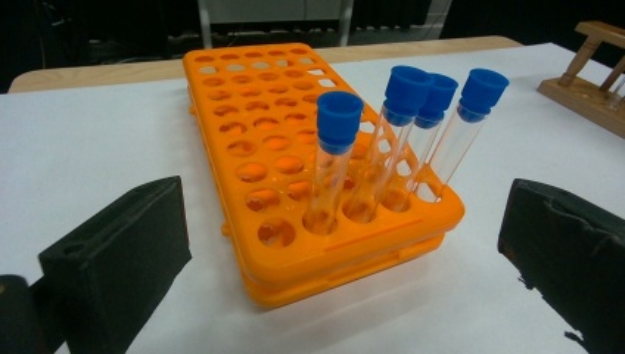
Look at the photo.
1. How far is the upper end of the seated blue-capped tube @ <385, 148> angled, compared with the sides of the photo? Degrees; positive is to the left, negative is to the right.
-22
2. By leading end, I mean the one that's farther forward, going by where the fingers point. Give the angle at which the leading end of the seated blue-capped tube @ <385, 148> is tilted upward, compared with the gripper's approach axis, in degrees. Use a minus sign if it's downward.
-60
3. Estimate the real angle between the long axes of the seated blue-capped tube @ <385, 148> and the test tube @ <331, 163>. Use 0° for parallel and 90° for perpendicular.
3°
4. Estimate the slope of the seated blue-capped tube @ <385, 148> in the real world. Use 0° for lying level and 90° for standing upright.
85°
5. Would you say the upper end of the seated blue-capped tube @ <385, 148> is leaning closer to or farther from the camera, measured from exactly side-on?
Closer
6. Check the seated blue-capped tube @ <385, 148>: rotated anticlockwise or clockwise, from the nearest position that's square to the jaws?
Clockwise
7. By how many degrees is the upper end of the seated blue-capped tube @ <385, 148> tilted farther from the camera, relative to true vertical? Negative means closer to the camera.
-4
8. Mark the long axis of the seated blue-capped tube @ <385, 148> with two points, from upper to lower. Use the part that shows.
<418, 69> and <356, 221>
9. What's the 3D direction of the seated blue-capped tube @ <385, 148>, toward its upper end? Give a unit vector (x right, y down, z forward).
(0.13, -0.66, -0.74)
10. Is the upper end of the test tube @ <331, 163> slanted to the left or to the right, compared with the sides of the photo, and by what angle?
Right by 11°
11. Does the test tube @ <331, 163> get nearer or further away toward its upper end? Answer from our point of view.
Nearer
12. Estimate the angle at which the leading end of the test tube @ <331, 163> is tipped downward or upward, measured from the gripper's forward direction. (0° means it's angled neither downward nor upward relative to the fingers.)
Down by 58°
